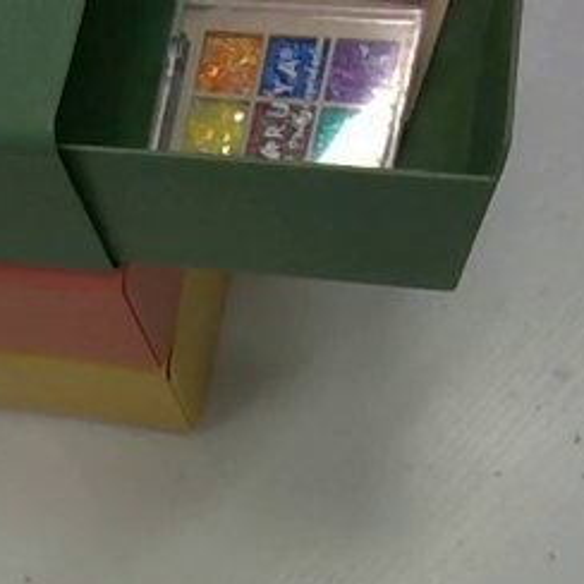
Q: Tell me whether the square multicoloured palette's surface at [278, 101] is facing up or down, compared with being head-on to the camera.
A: Up.
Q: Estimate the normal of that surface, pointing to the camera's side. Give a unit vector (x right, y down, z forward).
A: (-0.07, -0.28, -0.96)
